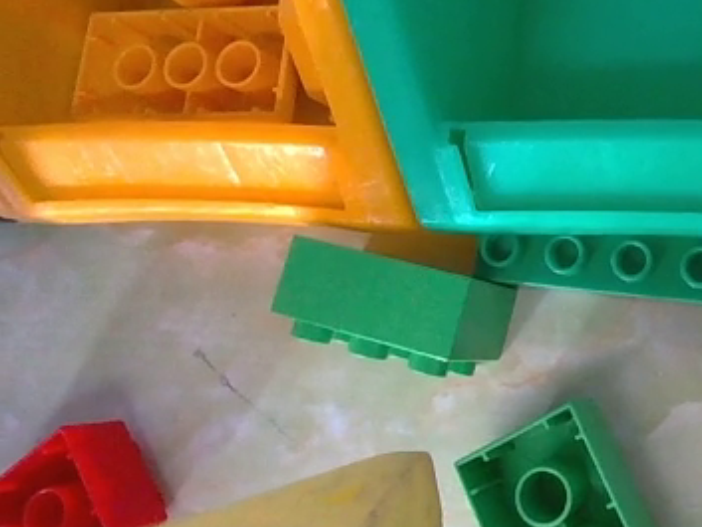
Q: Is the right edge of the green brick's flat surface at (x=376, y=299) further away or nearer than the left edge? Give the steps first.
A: Normal (right, down, forward): (-0.51, -0.14, -0.85)
Result: nearer
